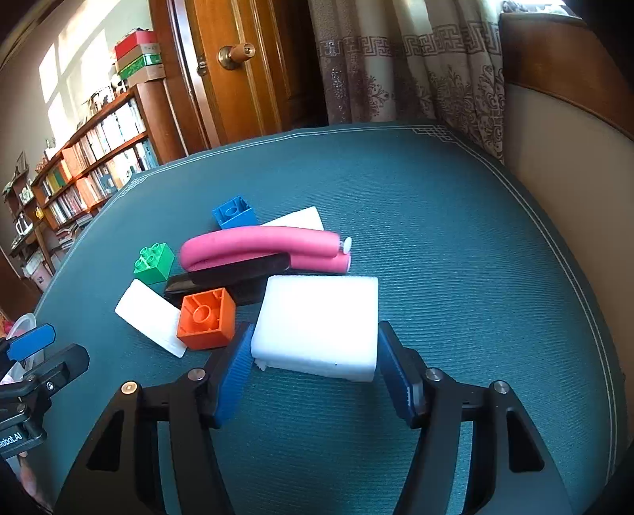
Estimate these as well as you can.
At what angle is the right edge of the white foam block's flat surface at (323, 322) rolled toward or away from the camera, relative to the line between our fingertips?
Toward by 7 degrees.
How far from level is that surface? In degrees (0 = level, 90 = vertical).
5 degrees.
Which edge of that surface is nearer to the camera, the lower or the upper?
Lower.
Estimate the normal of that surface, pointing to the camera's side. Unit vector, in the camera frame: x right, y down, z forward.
(-0.11, -0.64, -0.76)
